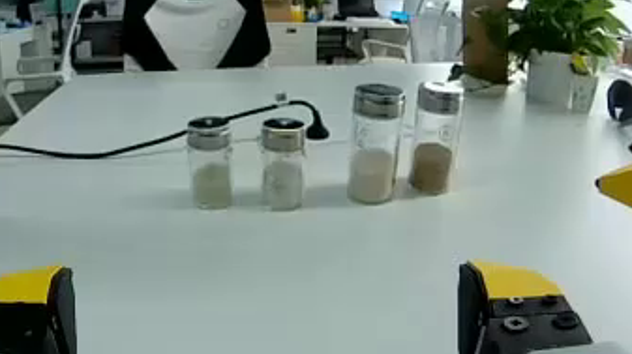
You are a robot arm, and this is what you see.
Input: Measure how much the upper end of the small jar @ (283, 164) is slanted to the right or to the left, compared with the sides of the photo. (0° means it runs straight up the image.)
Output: to the right by 1°
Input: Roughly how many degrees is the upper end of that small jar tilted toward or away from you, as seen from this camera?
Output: toward me by 23°
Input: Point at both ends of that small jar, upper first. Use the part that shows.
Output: (284, 118) and (282, 210)
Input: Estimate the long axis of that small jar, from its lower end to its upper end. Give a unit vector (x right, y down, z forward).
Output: (0.05, -0.91, -0.41)
